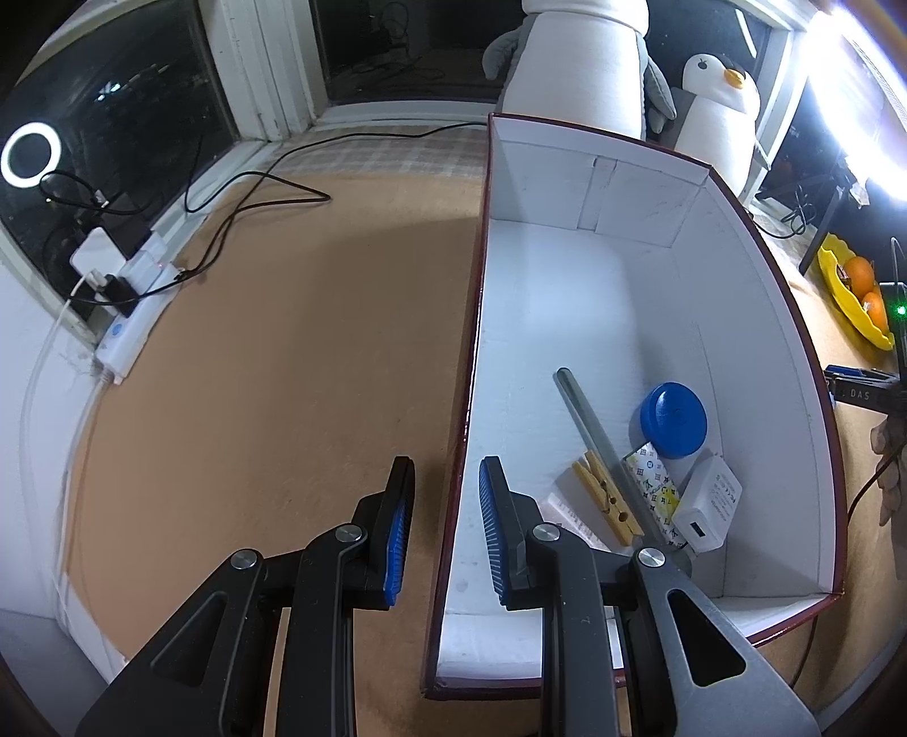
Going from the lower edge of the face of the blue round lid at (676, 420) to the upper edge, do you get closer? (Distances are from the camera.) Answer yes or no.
No.
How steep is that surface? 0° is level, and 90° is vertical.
4 degrees.
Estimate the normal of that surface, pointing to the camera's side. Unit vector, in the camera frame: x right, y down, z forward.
x=0.00, y=-0.42, z=-0.91
